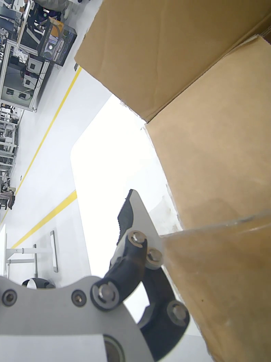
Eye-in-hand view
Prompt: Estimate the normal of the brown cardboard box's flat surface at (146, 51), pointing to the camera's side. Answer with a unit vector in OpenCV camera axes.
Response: x=-0.01, y=0.55, z=-0.83

